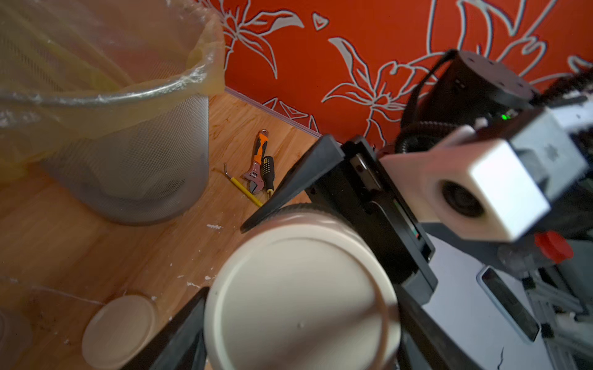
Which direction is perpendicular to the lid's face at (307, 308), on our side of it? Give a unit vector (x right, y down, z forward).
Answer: [-0.01, 0.04, -1.00]
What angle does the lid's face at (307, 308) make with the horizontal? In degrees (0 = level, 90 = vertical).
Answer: 40 degrees
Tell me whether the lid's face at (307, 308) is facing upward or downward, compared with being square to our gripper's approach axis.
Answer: up
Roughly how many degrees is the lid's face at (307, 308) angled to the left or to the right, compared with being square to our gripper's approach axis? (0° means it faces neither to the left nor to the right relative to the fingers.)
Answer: 0 degrees
